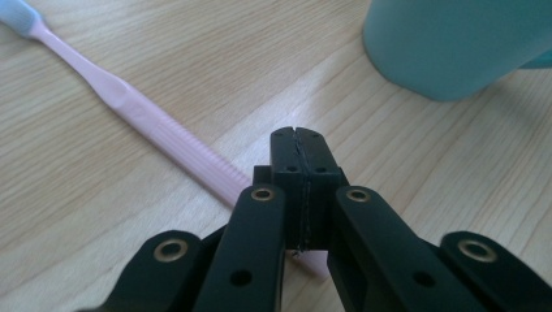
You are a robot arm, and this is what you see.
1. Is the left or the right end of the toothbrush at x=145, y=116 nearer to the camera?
The right end.
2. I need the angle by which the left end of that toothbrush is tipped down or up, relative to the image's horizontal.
Up by 39°.
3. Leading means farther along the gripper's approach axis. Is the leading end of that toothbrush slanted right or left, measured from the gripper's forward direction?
Left.
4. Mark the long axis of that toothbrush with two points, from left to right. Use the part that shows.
x=1, y=0 and x=242, y=195
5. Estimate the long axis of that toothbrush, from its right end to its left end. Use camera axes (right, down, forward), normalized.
[-0.79, -0.60, 0.14]
